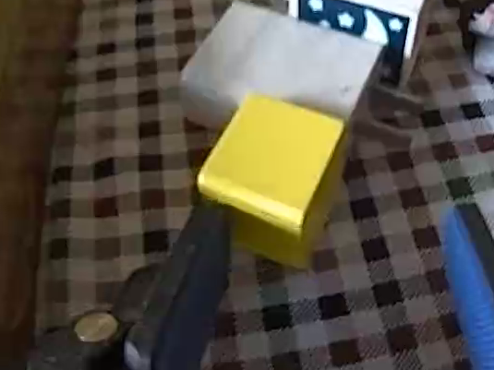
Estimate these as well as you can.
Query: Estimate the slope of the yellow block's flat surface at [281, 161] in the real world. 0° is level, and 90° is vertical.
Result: 1°
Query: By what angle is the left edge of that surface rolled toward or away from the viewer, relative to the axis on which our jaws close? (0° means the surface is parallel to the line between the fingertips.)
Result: 1° toward the viewer
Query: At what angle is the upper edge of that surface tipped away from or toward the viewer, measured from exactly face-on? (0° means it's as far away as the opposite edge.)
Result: 32° away from the viewer
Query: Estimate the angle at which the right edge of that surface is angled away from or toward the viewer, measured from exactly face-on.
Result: 3° toward the viewer
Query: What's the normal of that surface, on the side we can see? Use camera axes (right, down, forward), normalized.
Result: [-0.09, -0.49, -0.87]
